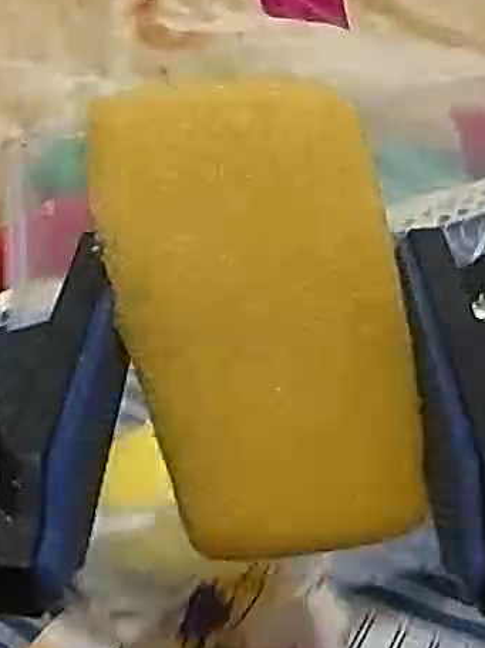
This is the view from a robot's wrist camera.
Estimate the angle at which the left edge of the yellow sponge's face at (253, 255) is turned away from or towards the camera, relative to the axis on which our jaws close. 5 degrees towards the camera
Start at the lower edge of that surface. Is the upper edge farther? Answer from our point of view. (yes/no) yes
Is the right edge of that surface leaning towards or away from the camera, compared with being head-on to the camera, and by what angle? 5 degrees away from the camera
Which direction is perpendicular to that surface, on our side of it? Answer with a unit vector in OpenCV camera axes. x=0.07, y=-0.13, z=-0.99
